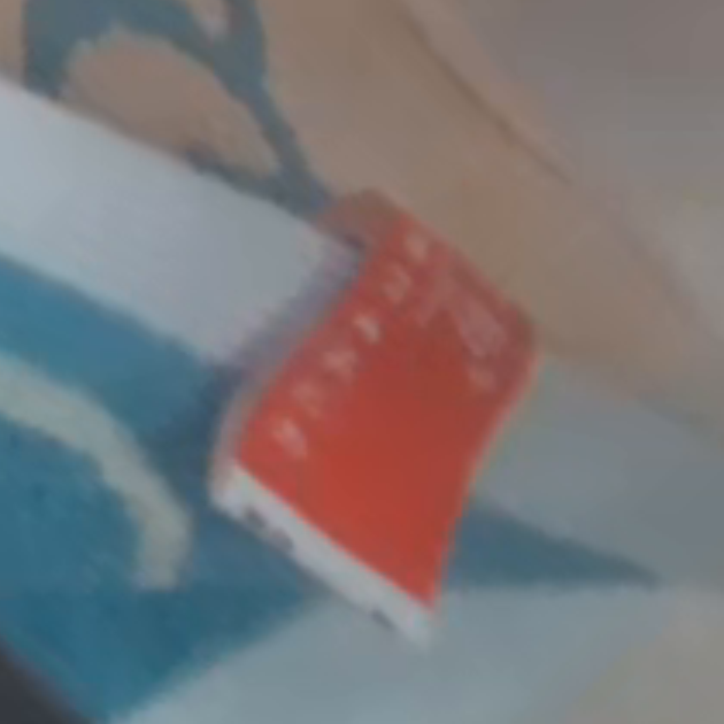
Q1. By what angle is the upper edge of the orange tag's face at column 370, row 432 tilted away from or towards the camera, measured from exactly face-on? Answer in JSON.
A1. {"direction": "away", "degrees": 10}

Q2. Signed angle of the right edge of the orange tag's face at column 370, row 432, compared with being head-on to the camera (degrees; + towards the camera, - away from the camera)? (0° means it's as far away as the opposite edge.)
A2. -44

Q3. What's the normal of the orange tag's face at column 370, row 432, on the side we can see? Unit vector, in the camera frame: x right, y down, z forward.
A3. (0.69, -0.14, -0.71)

